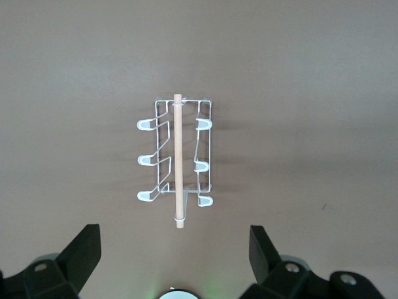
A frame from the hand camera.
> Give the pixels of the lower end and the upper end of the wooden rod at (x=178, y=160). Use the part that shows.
(x=180, y=228) and (x=176, y=94)
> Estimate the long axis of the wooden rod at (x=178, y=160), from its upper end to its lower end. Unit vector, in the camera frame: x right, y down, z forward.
(0.01, 0.98, 0.21)
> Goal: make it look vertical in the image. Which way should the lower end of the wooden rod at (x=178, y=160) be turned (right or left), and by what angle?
Turn it 1 deg left.
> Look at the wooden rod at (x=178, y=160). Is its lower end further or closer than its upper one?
Further.
